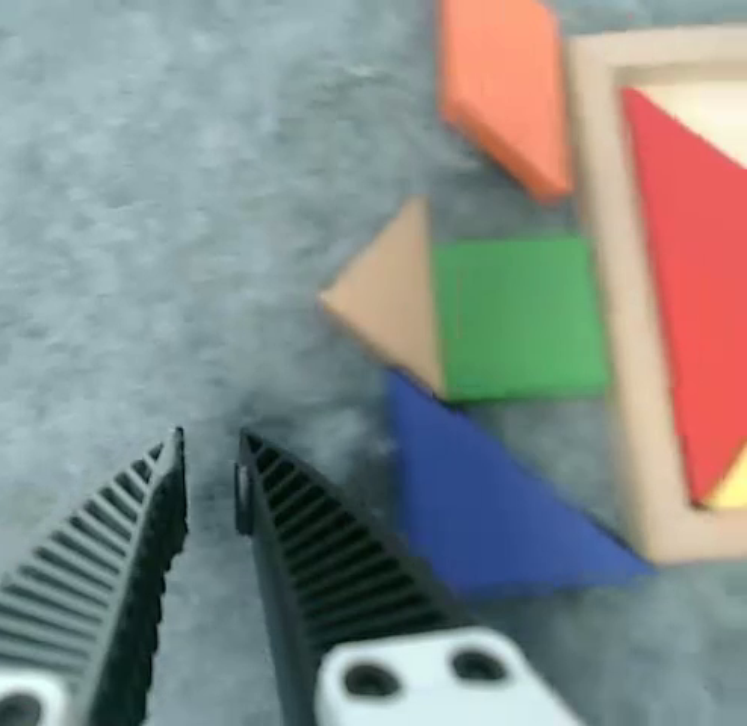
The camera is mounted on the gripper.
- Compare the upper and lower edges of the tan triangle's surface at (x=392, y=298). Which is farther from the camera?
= upper
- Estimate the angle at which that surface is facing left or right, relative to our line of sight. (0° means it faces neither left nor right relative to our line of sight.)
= right by 11°
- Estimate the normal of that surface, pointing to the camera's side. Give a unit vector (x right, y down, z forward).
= (0.16, -0.24, -0.96)
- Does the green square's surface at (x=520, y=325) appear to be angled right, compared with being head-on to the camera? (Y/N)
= Y
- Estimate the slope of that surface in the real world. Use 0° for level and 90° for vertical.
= 0°
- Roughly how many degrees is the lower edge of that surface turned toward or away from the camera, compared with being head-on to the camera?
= toward by 17°
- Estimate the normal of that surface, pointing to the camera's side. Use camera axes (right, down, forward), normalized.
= (0.14, -0.22, -0.97)
